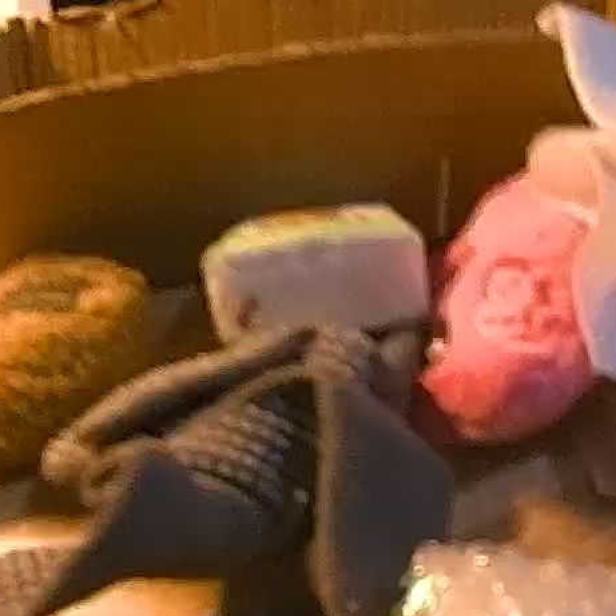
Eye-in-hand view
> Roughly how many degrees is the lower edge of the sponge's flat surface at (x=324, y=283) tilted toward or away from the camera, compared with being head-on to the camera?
away by 7°
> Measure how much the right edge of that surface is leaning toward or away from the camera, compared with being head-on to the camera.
away by 3°
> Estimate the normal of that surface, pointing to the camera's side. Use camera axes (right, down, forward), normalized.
x=0.03, y=0.15, z=-0.99
